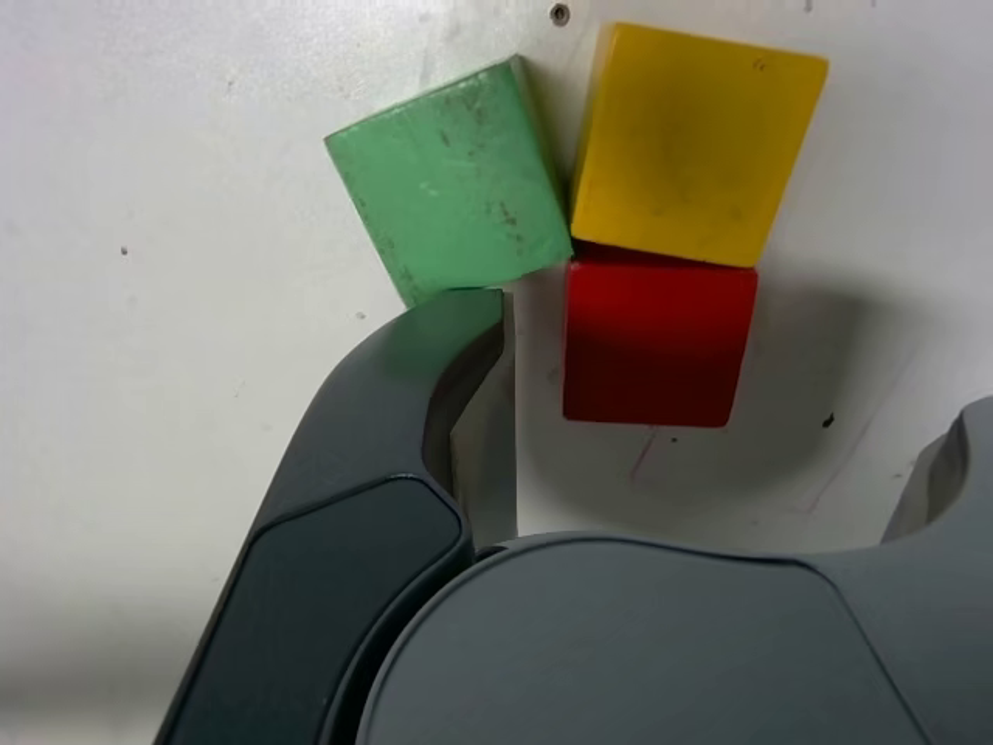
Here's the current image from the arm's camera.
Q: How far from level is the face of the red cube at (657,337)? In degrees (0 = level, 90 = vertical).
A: 4 degrees.
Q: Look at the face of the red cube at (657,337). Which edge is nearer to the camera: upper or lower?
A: The upper edge.
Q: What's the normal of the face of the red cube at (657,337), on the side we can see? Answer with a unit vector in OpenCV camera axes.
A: x=-0.09, y=0.43, z=-0.90
